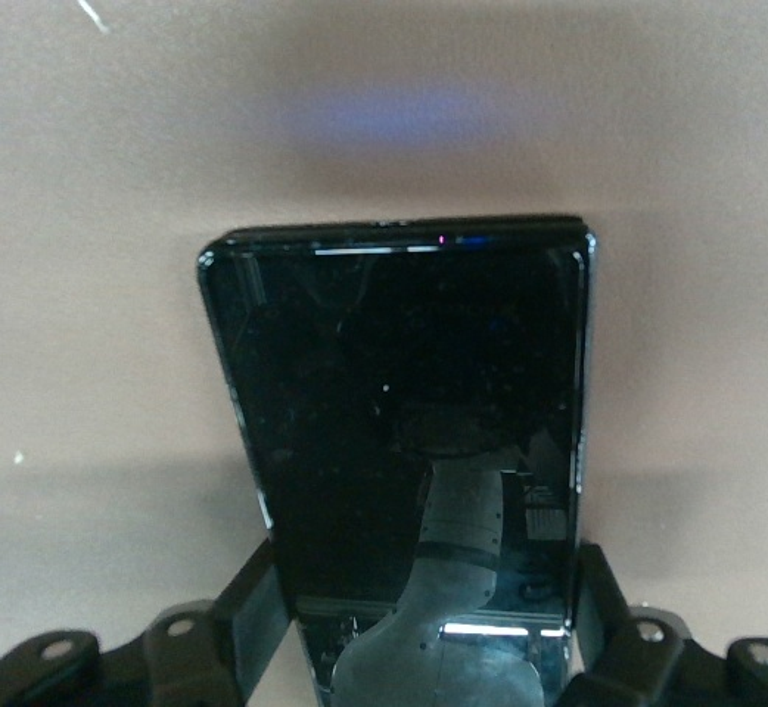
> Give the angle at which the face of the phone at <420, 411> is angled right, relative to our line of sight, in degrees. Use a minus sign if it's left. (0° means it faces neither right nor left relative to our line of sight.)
-9
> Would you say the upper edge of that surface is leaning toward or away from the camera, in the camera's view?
Toward.
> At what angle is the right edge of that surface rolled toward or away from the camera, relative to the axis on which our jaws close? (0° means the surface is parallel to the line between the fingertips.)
Toward by 3 degrees.
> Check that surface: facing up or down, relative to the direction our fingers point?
Down.
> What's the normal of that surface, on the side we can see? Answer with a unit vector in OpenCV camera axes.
x=-0.19, y=0.41, z=-0.89
